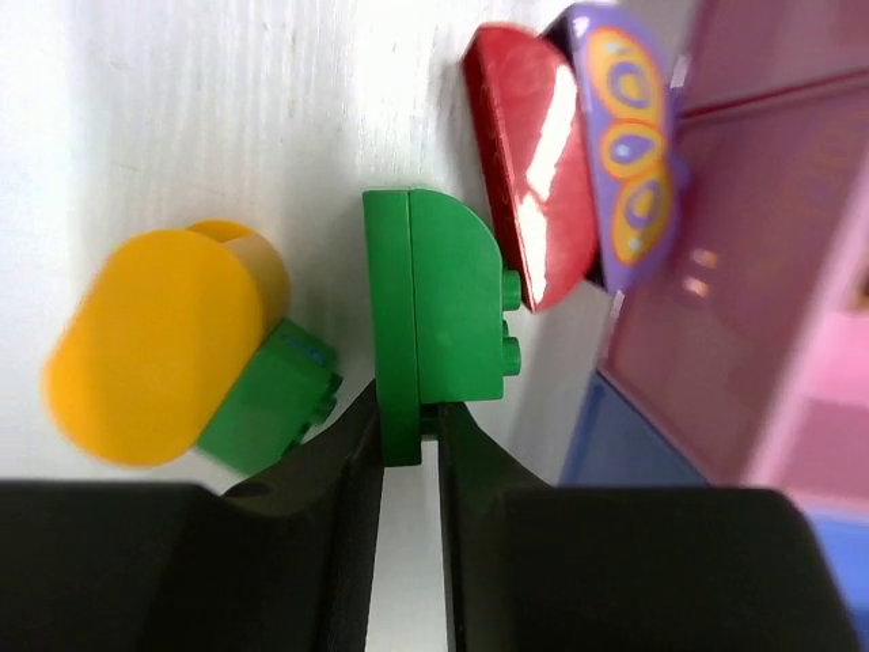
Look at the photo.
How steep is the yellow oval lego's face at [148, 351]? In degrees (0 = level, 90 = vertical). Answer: 1 degree.
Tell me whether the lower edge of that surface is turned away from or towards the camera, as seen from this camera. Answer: Away.
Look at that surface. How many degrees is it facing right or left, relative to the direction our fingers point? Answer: 5 degrees right.
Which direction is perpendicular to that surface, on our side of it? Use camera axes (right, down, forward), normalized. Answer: (0.06, 0.24, -0.97)
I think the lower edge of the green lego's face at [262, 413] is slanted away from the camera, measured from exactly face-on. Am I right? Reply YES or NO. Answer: YES
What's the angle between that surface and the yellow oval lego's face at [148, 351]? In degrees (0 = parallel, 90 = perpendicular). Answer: 1 degree.
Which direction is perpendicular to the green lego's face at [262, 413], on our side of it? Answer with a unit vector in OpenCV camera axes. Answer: (0.08, 0.26, -0.96)
